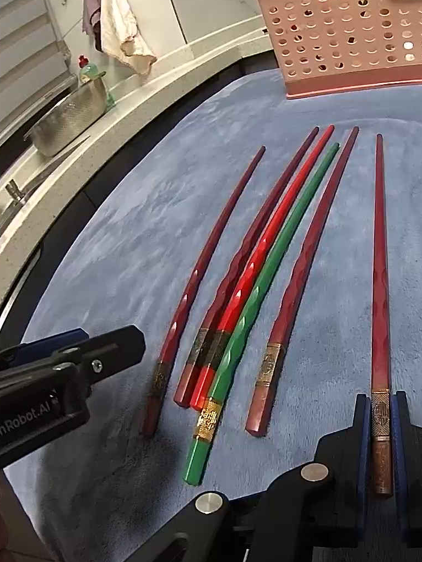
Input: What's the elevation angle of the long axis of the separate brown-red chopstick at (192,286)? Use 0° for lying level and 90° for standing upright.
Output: 0°
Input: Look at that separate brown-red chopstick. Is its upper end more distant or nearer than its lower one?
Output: more distant
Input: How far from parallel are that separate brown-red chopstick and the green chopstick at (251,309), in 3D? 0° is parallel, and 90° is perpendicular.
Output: 8°
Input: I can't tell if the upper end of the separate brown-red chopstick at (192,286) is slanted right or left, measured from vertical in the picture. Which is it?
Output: right
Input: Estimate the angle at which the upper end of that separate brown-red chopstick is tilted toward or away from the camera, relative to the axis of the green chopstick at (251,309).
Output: away from the camera by 5°
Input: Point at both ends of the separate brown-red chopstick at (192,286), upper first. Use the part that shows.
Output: (264,146) and (146,436)
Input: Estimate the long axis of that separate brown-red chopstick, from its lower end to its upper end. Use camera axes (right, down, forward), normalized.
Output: [0.32, -0.79, 0.53]
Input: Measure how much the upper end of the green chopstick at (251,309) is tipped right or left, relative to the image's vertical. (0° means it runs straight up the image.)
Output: right by 23°
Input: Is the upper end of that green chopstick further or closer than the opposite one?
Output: further
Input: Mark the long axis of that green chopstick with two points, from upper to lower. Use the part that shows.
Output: (337,143) and (189,484)
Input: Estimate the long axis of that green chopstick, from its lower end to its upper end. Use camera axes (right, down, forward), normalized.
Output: [0.43, -0.78, 0.45]
